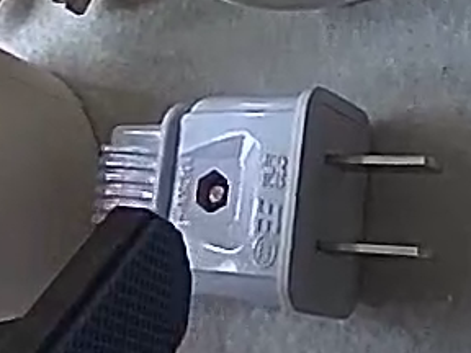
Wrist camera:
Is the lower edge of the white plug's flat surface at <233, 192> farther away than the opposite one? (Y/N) N
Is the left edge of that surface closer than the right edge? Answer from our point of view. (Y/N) N
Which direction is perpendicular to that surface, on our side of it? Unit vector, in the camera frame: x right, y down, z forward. x=-0.62, y=-0.22, z=-0.75
